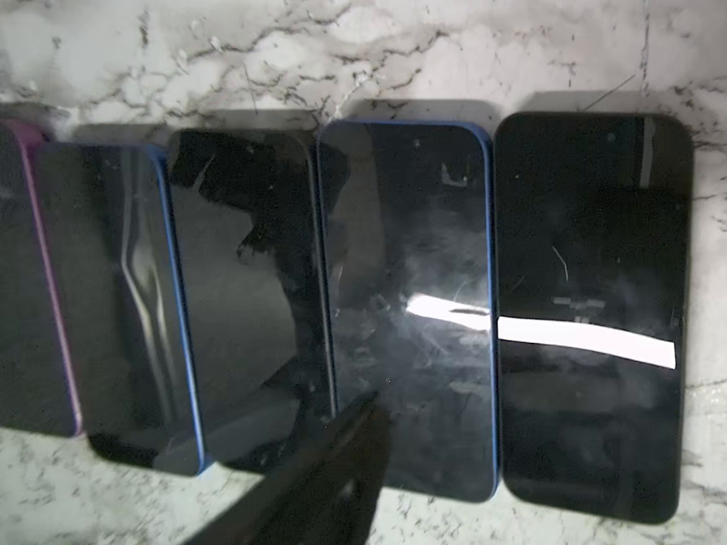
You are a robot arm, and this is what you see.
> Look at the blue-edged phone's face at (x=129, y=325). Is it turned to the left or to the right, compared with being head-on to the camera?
to the left
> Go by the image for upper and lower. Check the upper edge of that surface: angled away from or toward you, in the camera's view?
toward me
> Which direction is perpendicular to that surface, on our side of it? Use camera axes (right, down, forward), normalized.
(-0.60, 0.31, -0.74)
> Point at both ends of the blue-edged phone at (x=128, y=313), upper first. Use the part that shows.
(x=109, y=142) and (x=148, y=495)
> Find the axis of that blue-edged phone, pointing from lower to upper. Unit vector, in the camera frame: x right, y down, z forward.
(-0.07, -0.94, -0.34)
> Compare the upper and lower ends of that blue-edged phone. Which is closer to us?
the upper end
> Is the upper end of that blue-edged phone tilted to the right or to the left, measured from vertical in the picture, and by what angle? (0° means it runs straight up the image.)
to the left by 6°
